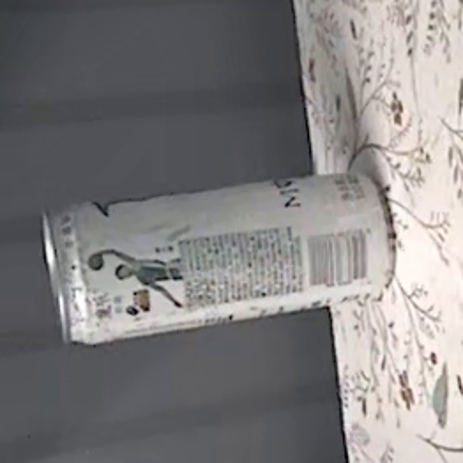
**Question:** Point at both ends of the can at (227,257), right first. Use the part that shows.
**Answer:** (390,227) and (52,288)

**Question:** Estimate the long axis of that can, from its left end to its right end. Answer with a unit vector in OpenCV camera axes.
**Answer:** (0.97, -0.17, 0.19)

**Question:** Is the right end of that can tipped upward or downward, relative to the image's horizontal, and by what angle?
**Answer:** Up by 10 degrees

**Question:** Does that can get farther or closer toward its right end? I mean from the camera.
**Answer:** Farther

